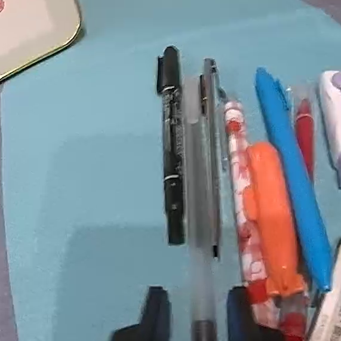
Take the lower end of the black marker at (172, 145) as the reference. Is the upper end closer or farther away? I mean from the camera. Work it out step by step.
Ends: upper (168, 46); lower (177, 244)
Axis, lower to upper (right, down, forward): [-0.03, -0.77, 0.64]
Result: Farther away.
